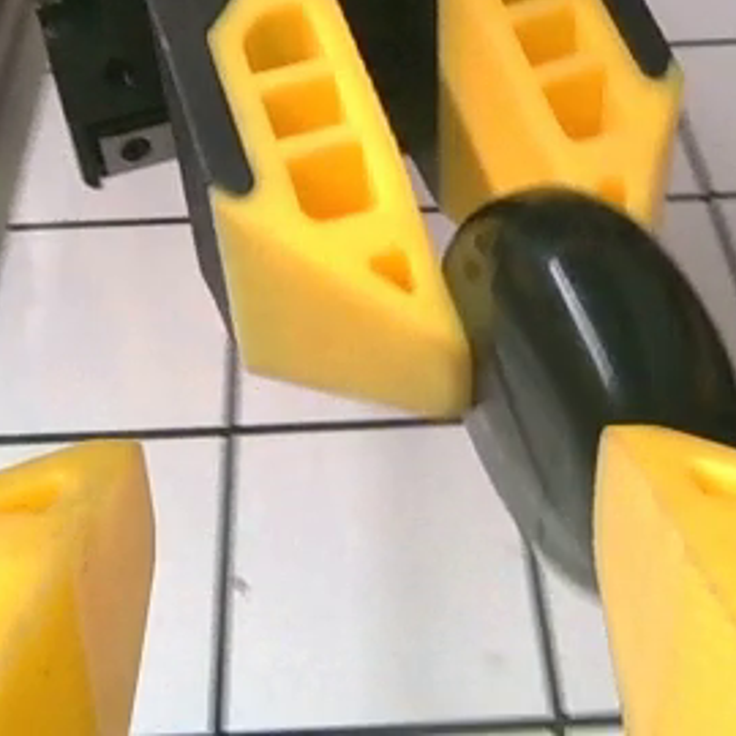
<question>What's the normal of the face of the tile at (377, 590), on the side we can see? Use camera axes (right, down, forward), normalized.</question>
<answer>(-0.01, -0.54, -0.84)</answer>
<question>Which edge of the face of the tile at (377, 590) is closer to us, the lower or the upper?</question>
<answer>the lower edge</answer>
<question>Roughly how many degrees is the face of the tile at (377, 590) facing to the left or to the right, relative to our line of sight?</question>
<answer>0°</answer>
